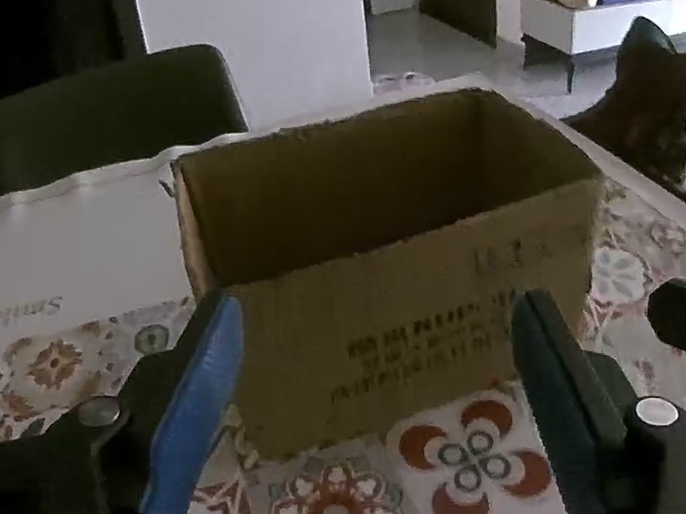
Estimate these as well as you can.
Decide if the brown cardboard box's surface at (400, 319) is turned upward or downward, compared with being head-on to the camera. Down.
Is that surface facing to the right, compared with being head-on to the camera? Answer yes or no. Yes.
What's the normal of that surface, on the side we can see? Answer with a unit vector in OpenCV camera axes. (0.30, 0.59, -0.75)
